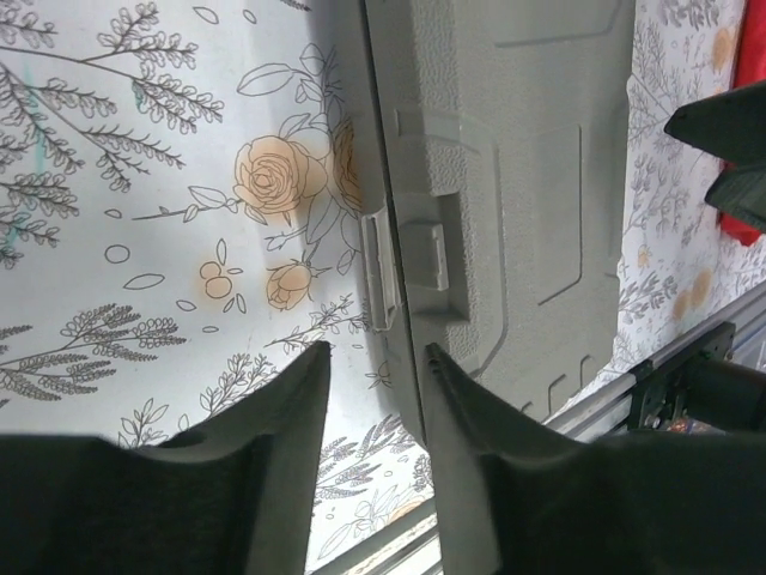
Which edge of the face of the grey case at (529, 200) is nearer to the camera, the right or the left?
left
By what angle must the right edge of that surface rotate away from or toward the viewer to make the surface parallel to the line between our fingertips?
turn it 37° toward the viewer
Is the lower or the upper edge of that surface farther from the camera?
lower
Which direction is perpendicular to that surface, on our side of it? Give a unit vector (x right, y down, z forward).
(0.61, 0.22, -0.77)
